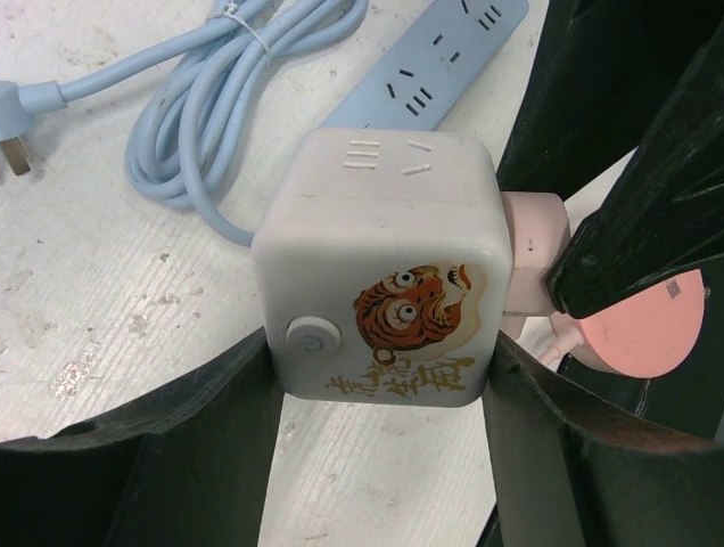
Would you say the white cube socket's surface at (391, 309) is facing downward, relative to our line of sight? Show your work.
Normal (right, down, forward): (-0.08, 0.58, -0.81)
Result: Yes

